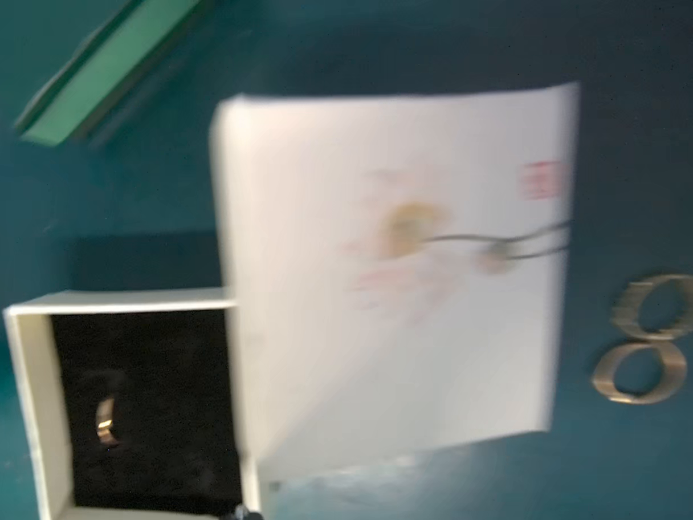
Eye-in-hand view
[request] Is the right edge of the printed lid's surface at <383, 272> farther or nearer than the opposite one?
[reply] Farther.
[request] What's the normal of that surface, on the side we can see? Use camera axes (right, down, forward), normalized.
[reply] (0.45, 0.01, -0.89)
